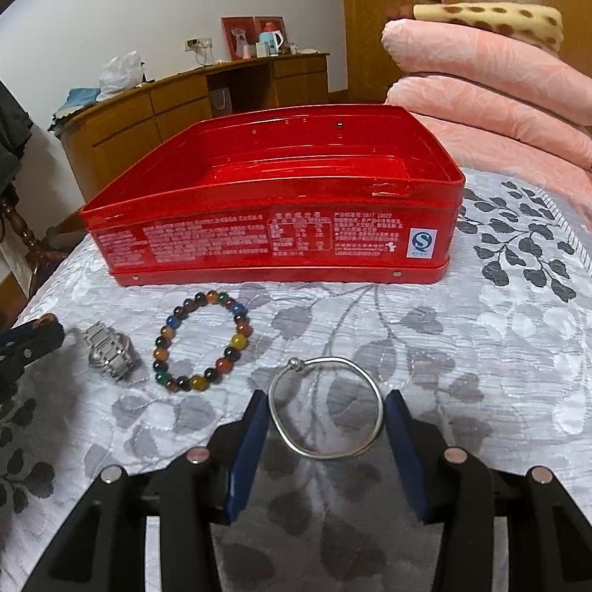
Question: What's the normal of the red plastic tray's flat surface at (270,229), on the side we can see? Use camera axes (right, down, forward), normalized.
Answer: (-0.13, 0.71, -0.70)

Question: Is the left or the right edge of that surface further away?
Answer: left

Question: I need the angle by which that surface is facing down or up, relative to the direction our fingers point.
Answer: 36 degrees down

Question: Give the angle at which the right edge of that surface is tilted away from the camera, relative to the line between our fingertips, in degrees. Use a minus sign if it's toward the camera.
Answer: -3

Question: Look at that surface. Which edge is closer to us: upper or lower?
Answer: upper

